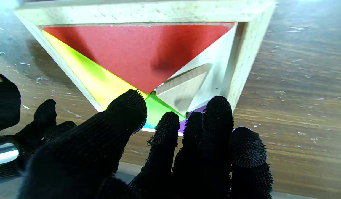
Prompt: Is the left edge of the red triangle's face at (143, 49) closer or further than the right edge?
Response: further

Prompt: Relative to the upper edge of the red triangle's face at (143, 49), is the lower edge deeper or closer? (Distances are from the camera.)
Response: deeper

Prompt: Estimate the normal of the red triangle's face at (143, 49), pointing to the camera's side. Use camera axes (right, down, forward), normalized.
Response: x=-0.17, y=0.77, z=-0.61

